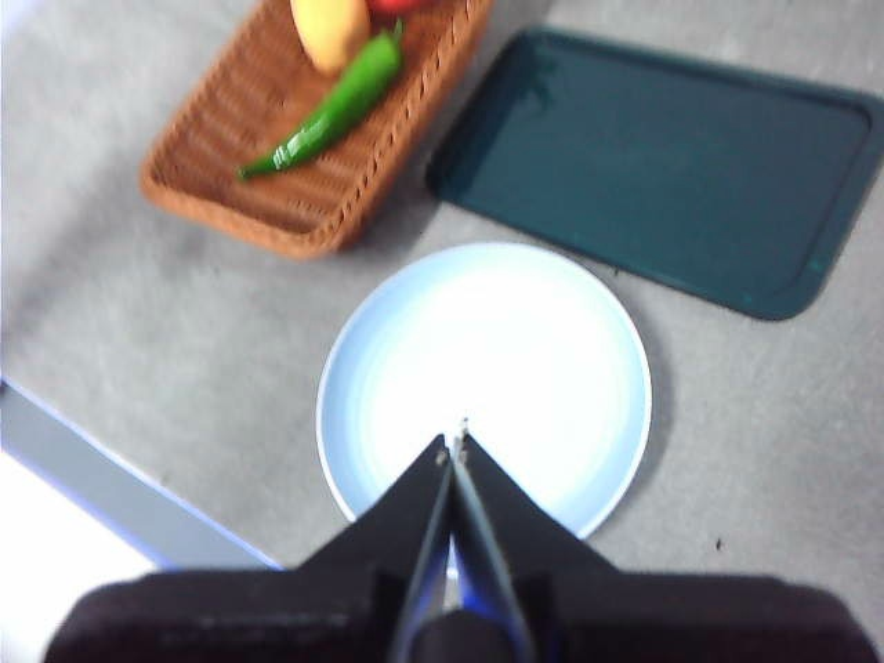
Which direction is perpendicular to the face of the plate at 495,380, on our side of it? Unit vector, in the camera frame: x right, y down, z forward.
(-0.30, -0.37, -0.88)
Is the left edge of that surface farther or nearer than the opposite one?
Farther
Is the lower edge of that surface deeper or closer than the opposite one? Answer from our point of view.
Closer
